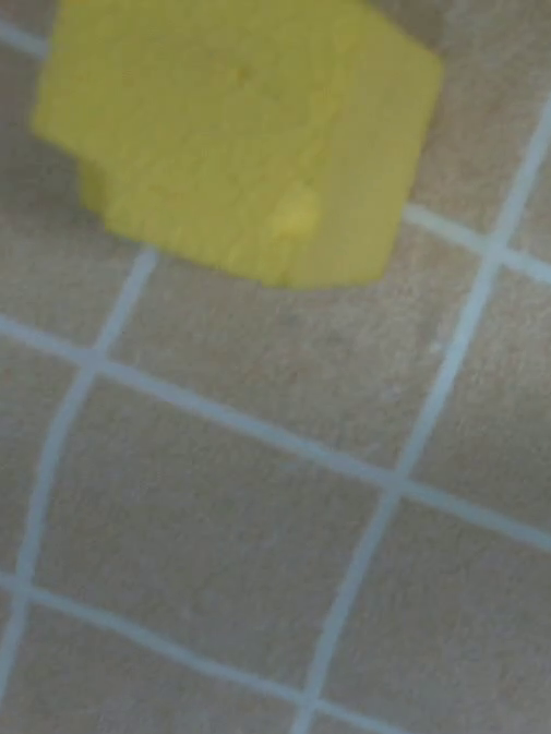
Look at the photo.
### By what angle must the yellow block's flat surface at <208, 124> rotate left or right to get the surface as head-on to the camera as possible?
turn it 25 deg right

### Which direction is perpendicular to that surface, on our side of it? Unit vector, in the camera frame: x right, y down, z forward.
x=-0.38, y=0.07, z=-0.92

